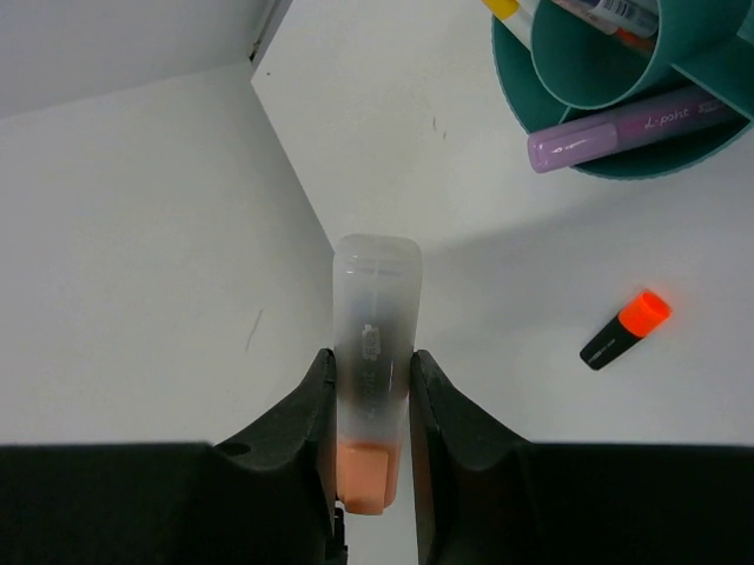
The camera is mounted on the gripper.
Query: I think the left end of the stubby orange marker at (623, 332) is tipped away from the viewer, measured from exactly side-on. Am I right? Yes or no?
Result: yes
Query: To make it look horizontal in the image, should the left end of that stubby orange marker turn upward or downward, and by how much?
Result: turn it 40 deg up
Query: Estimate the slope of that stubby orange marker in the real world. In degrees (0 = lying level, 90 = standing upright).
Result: 1 deg
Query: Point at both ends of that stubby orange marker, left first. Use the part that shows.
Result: (586, 363) and (662, 300)
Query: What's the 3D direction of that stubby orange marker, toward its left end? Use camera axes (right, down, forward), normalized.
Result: [-0.14, 0.56, 0.81]
